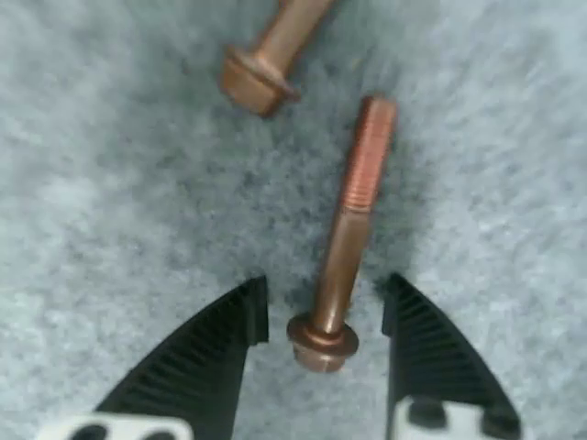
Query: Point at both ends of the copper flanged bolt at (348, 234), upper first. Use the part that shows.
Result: (383, 98) and (314, 371)
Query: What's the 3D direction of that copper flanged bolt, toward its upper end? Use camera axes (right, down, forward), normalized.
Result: [0.19, -0.94, -0.28]
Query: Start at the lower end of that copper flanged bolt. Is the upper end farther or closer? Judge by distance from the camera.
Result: Closer
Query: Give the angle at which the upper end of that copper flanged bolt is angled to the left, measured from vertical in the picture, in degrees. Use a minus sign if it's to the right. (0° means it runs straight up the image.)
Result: -14
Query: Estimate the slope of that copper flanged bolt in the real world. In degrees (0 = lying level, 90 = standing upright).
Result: 5°
